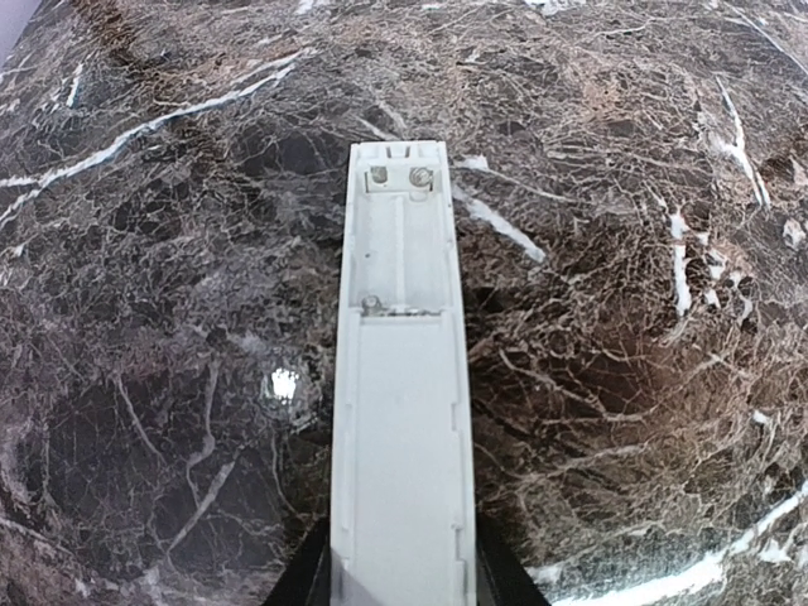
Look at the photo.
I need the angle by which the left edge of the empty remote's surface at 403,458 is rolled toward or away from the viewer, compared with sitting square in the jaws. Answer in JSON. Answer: {"direction": "none", "degrees": 0}
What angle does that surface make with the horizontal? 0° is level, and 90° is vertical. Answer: 14 degrees.
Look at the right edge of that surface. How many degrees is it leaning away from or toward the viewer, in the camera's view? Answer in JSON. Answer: {"direction": "none", "degrees": 0}
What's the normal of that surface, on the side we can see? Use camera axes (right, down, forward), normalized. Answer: x=-0.01, y=-0.48, z=-0.88
